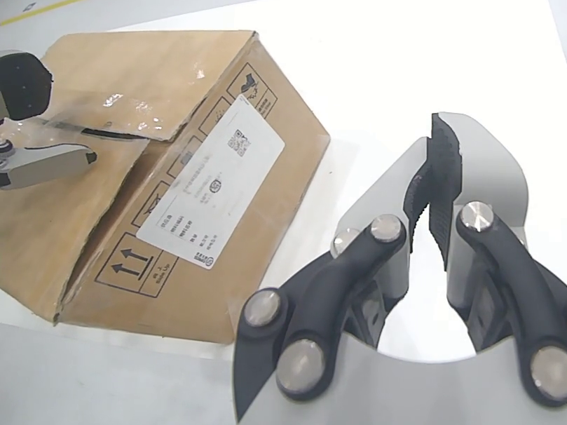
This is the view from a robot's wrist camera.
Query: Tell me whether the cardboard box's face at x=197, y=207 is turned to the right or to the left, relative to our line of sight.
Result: Right.
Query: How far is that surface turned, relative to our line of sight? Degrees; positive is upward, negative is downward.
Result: -15
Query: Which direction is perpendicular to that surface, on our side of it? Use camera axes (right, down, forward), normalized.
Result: (0.73, 0.21, -0.65)
